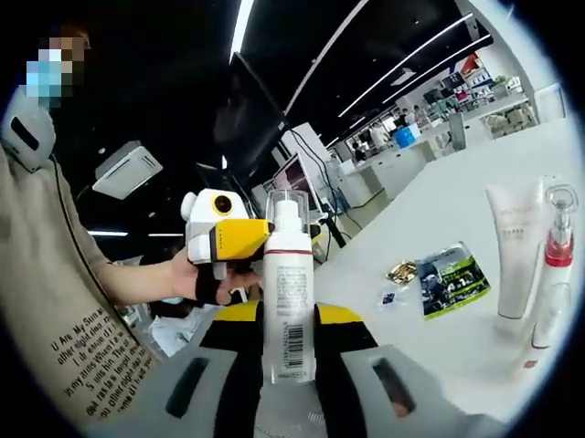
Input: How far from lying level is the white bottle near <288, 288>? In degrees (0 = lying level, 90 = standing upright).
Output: 49 degrees
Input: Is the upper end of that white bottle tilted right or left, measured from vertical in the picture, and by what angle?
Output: 0 degrees
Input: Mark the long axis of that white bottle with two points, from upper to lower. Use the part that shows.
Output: <288, 191> and <287, 383>
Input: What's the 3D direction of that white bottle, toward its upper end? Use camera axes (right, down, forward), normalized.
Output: [0.00, -0.94, 0.33]
